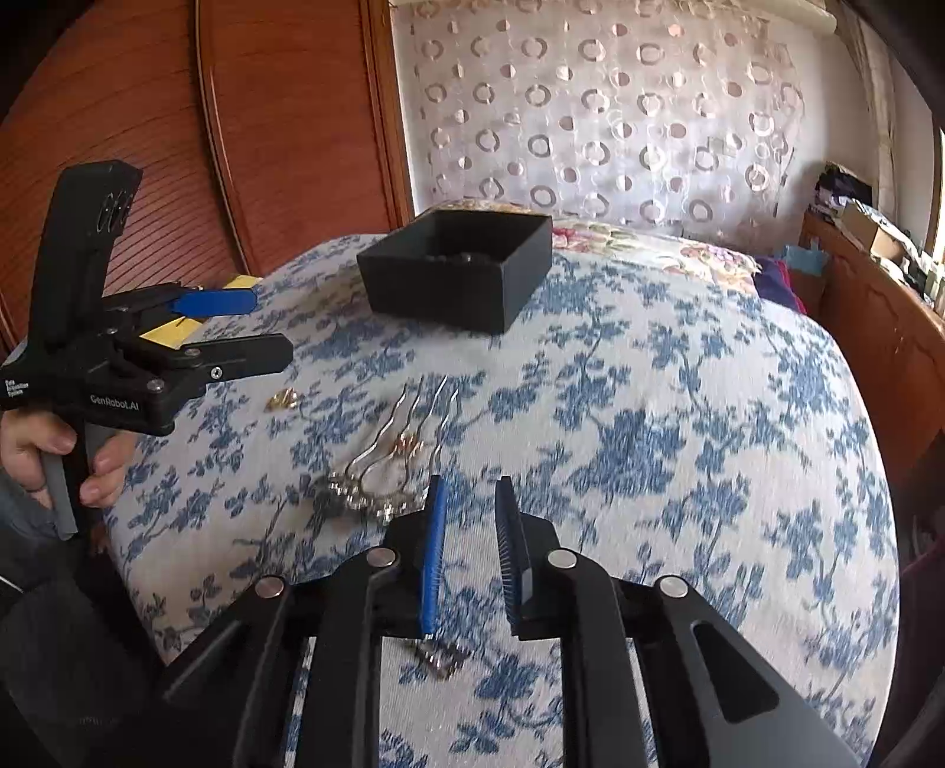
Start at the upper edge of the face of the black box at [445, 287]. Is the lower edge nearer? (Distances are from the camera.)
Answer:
Nope.
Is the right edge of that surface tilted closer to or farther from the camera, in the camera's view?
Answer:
Closer.
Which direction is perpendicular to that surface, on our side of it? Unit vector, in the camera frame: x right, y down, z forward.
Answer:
[-0.43, 0.63, -0.64]
